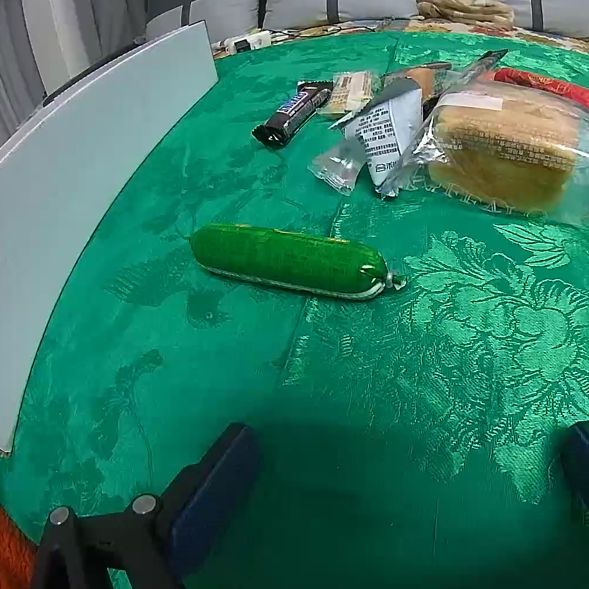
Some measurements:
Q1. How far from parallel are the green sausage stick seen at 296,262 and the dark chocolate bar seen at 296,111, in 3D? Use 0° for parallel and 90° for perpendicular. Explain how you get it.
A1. Ends: left 189,242; right 405,285
Axis, right to left (right, down, forward): [-0.87, -0.20, 0.45]
Other ends: upper 329,79; lower 263,145
Other axis, lower to upper: [0.34, -0.79, 0.51]
Result: 84°

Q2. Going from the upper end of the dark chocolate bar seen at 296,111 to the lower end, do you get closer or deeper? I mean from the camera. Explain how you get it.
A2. Ends: lower 263,145; upper 329,79
Axis, upper to lower (right, down, forward): [-0.34, 0.79, -0.51]
Result: closer

